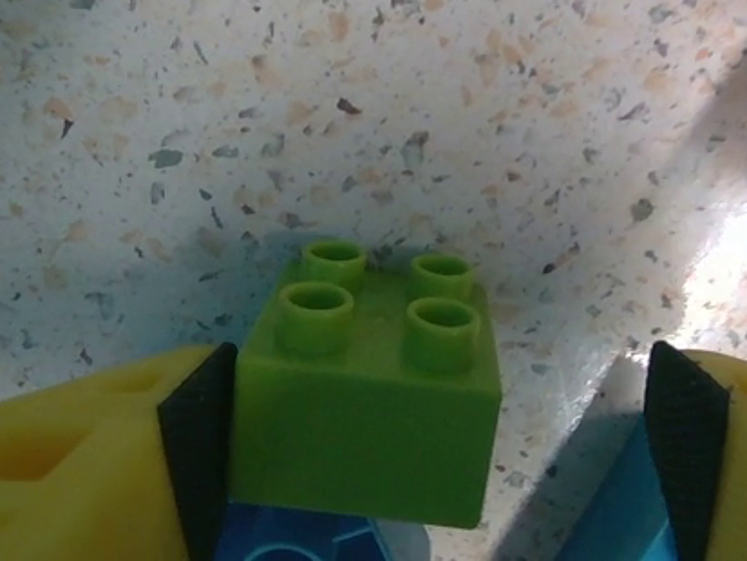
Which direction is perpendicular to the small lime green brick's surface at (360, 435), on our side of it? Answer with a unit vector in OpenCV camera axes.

(-0.07, 0.38, -0.92)

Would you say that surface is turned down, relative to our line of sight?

yes

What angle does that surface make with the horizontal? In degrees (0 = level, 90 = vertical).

1°

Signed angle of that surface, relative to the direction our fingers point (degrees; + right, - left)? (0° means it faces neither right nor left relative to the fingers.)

2

